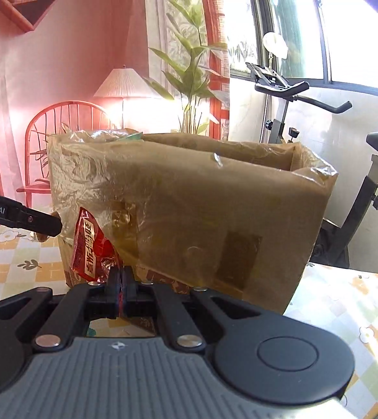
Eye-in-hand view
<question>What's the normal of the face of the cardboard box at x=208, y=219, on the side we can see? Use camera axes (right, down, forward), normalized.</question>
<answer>[-0.36, 0.36, -0.86]</answer>
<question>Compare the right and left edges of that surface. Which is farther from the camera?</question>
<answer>The left edge.</answer>
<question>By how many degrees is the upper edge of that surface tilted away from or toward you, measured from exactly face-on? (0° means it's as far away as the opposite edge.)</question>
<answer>24 degrees toward me.</answer>
